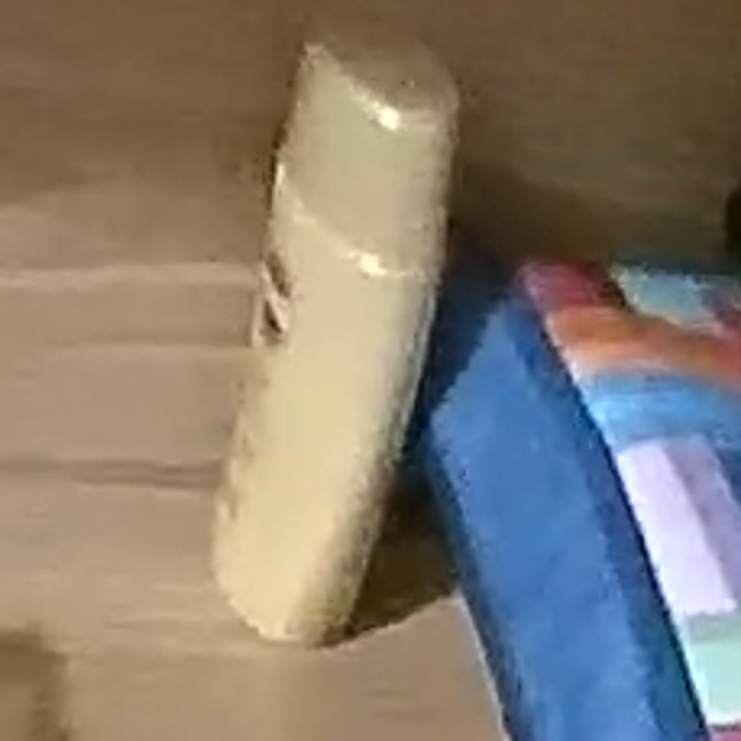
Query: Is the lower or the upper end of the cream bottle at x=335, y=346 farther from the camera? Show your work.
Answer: Ends: upper x=383, y=45; lower x=269, y=643
Axis, lower to upper (right, down, forward): (0.20, -0.84, -0.50)
Result: the lower end
